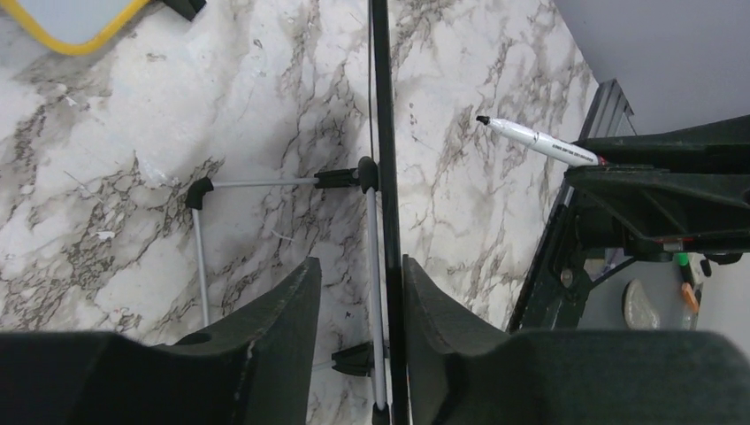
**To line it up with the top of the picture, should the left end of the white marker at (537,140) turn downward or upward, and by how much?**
turn it 22 degrees downward

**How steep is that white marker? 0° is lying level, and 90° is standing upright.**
14 degrees

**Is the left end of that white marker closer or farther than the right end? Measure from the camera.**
closer

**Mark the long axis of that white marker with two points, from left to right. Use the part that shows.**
(477,116) and (602,167)

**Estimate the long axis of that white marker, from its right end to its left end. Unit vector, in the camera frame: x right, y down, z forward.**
[-0.91, -0.24, -0.33]

